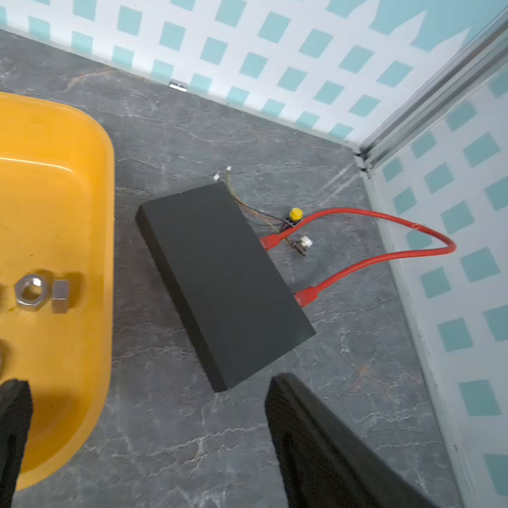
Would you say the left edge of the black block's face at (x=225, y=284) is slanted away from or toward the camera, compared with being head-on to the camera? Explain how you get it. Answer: Normal (right, down, forward): x=0.52, y=-0.45, z=-0.73
Result: Toward the camera.
